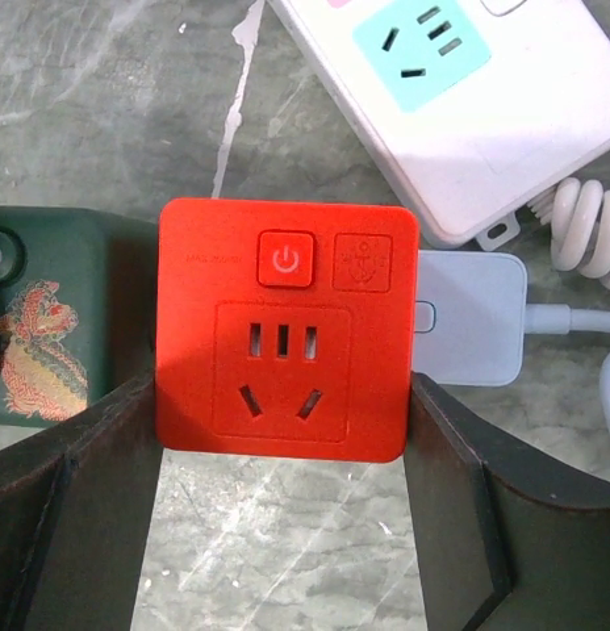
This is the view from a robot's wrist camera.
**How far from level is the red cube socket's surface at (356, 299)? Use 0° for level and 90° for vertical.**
4°

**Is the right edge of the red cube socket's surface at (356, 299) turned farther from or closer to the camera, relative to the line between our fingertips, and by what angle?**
3° closer

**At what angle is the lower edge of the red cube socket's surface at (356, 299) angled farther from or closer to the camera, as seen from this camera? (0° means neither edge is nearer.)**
3° farther

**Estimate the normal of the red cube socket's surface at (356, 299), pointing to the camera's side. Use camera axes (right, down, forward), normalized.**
[-0.07, 0.08, -0.99]

